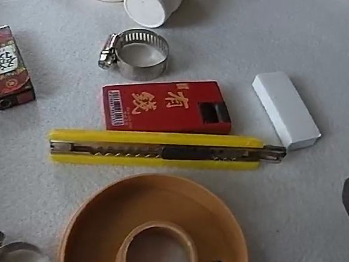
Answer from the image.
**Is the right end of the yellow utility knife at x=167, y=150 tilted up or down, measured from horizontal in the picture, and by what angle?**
down by 3°

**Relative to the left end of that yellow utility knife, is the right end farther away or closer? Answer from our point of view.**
farther away

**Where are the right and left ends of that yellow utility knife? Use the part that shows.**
x=285, y=156 and x=48, y=145

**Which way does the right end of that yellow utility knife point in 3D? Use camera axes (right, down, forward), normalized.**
x=0.98, y=0.04, z=0.18

